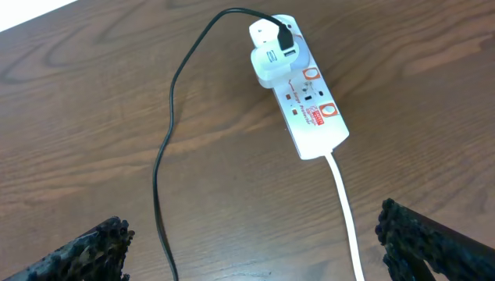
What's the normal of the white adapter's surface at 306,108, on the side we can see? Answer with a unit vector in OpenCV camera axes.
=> x=-0.13, y=-0.22, z=-0.97
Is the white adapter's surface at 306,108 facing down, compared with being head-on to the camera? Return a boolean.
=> false
